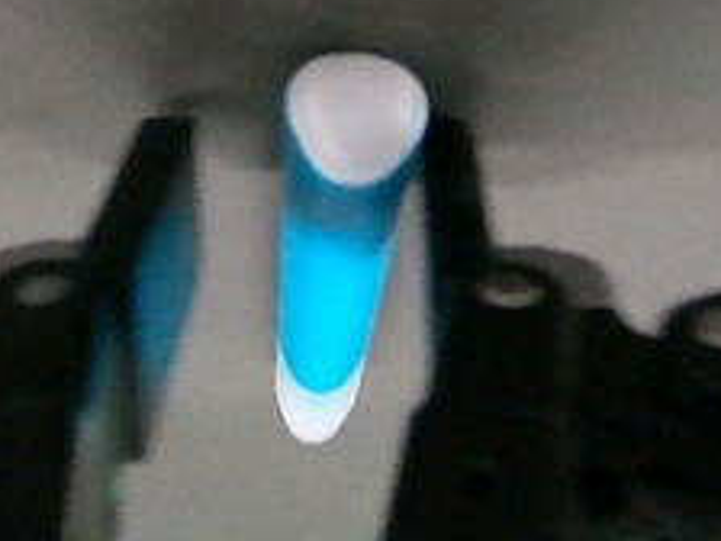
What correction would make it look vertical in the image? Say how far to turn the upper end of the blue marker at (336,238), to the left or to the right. turn it to the left by 8°
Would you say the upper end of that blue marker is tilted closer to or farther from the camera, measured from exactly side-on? closer to the camera
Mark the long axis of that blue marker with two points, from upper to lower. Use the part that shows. (362,52) and (308,443)
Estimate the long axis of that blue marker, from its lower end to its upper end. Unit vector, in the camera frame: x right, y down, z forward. x=0.08, y=-0.40, z=-0.91
